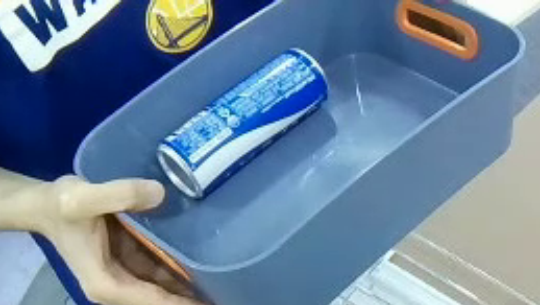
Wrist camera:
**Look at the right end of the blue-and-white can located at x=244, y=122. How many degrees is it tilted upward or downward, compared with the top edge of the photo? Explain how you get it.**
Ends: right x=321, y=69; left x=168, y=178
Result: upward by 36°

